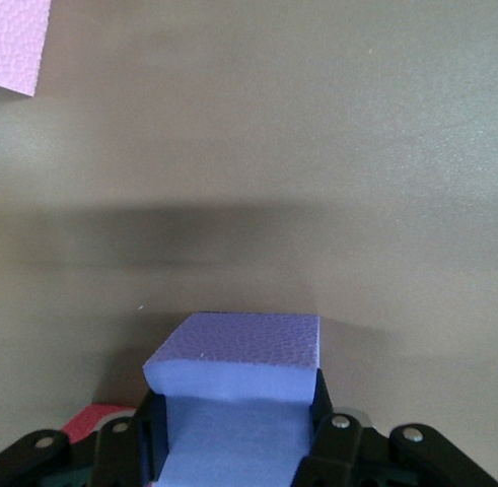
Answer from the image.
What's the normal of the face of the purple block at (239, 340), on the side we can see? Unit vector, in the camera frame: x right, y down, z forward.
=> (0.01, -0.99, -0.13)
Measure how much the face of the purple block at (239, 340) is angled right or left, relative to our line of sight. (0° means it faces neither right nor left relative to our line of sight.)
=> 1° left
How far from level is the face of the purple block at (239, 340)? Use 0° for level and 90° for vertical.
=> 89°
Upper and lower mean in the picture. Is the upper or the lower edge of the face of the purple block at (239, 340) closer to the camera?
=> lower
